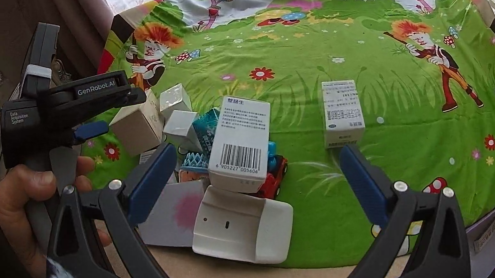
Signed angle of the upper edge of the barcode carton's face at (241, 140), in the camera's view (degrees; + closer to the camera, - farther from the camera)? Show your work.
Normal (right, down, forward): [0.12, -0.45, -0.88]
Result: -27

